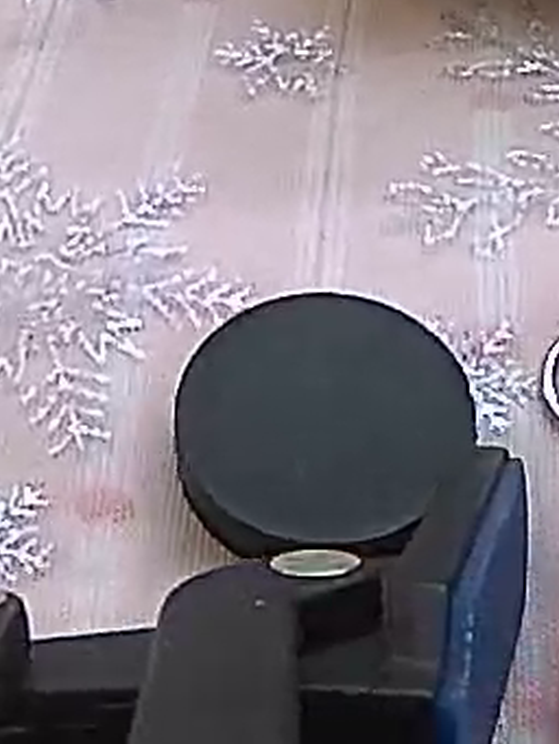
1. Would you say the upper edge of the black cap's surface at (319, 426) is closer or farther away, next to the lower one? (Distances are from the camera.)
farther away
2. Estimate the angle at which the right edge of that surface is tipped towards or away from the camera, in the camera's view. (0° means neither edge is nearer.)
3 degrees towards
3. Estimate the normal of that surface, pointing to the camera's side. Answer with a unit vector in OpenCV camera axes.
[-0.06, -0.66, -0.75]
